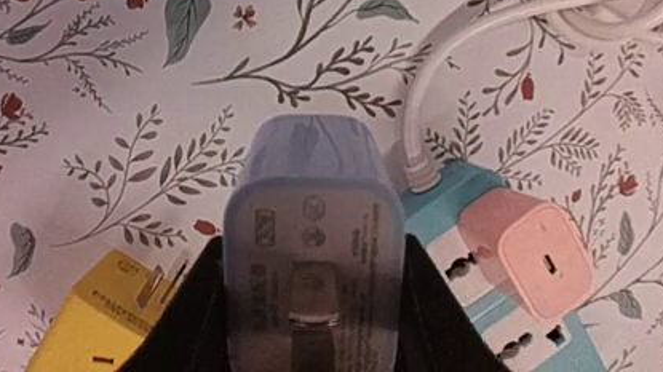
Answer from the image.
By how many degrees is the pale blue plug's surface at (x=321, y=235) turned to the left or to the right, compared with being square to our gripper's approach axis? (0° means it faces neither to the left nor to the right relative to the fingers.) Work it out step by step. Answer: Normal (right, down, forward): [0.05, 0.30, -0.95]
Fingers: [-0.03, -0.72, 0.69]
Result: right by 1°
